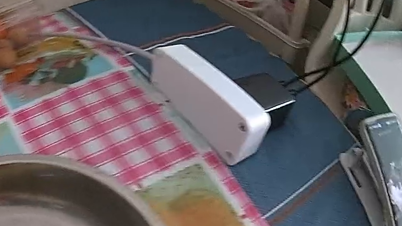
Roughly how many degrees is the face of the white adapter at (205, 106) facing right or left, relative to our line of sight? 46° left
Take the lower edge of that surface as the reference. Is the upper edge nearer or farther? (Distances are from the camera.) Nearer
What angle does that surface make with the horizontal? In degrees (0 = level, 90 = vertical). 83°
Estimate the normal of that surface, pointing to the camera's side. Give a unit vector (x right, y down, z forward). (-0.71, 0.26, -0.66)
